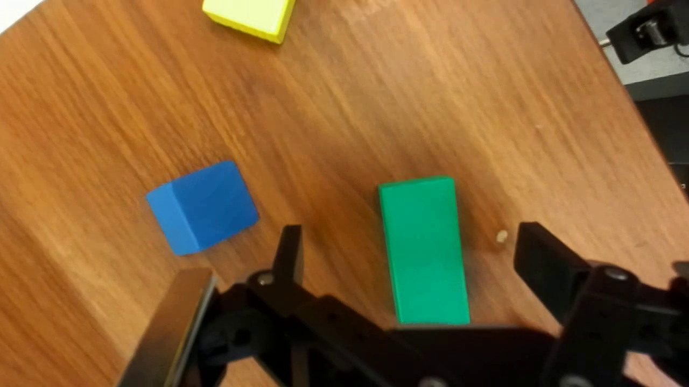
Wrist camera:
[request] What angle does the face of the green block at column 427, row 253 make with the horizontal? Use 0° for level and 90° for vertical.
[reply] 5°.
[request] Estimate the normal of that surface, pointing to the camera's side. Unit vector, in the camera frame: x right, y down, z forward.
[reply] (-0.09, 0.06, -0.99)
